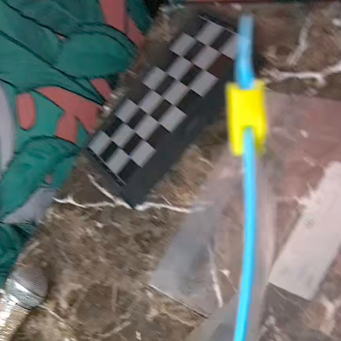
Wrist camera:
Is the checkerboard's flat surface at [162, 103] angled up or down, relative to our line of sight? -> up
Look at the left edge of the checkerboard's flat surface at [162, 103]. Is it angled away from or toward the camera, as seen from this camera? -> away
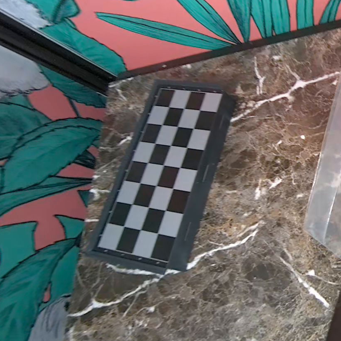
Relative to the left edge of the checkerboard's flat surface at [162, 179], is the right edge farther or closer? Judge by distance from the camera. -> closer
